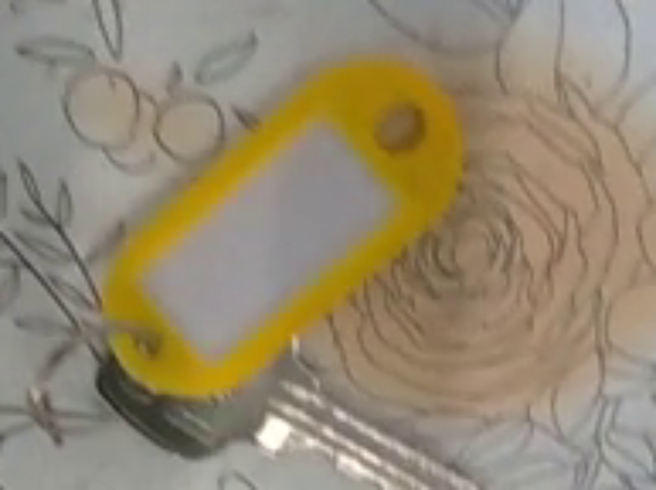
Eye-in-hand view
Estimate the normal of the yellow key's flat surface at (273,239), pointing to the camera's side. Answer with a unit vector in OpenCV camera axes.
(0.08, 0.14, -0.99)
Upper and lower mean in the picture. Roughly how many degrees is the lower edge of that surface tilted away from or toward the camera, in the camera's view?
8° away
